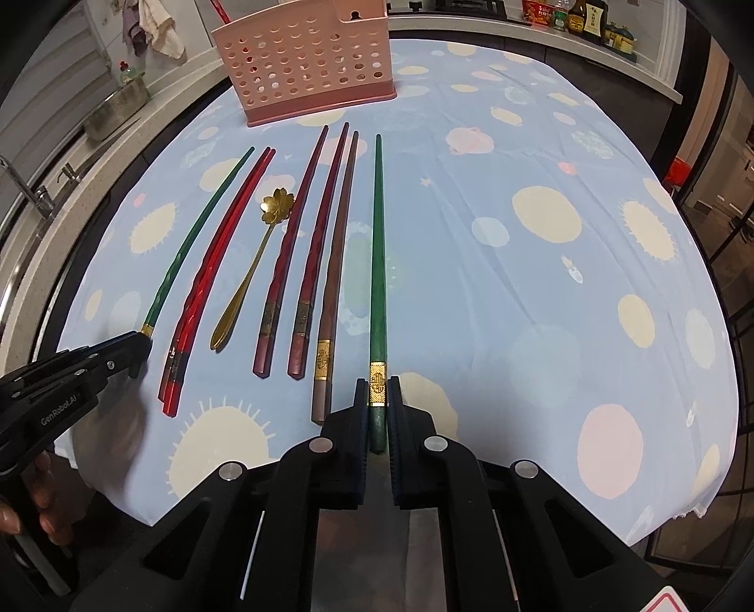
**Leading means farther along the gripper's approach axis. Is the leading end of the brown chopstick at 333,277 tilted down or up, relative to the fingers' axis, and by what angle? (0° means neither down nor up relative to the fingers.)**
Up by 48°.

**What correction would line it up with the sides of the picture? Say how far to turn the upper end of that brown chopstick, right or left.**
Turn it left by 7°.

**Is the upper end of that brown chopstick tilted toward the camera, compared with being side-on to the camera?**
Nope.

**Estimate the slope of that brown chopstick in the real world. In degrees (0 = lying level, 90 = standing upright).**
1°.

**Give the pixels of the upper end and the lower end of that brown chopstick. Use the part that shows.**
356,131 and 320,424

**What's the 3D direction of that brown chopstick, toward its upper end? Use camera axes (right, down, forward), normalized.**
(0.02, -0.88, 0.48)

